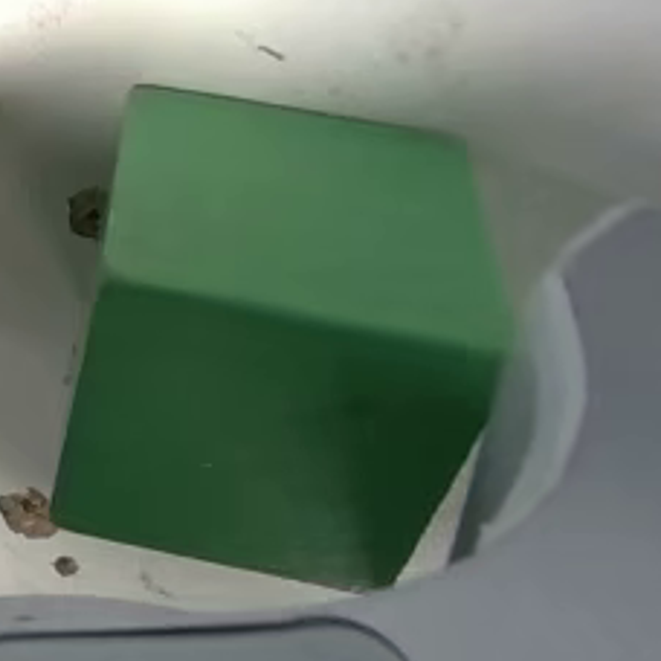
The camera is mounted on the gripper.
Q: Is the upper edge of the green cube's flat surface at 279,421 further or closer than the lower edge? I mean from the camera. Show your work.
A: Normal (right, down, forward): x=0.03, y=0.62, z=-0.79
Result: Closer
